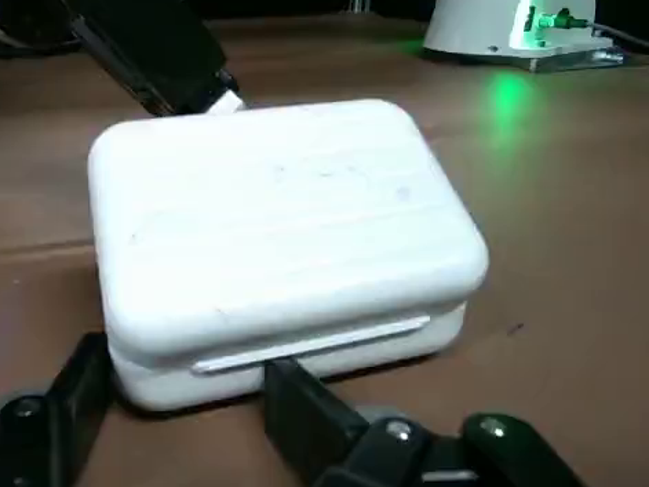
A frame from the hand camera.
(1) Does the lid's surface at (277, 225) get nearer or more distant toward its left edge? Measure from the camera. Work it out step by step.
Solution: Normal (right, down, forward): (0.26, -0.46, -0.85)
Result: Nearer.
